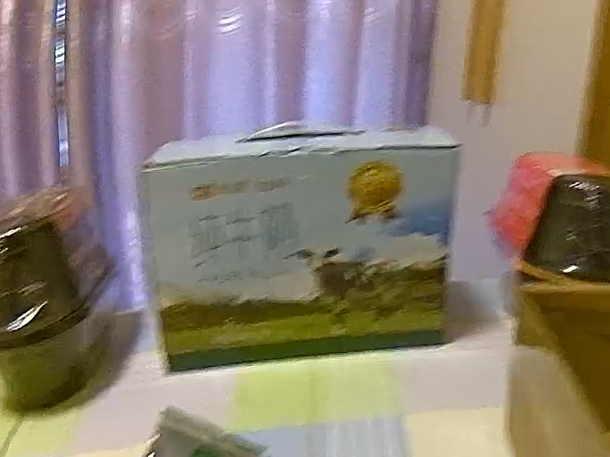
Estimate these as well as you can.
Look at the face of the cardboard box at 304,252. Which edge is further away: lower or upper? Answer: lower
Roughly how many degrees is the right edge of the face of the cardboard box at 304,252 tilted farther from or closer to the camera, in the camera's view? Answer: 3° farther
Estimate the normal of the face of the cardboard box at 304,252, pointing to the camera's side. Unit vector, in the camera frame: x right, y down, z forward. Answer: [0.04, 0.28, -0.96]
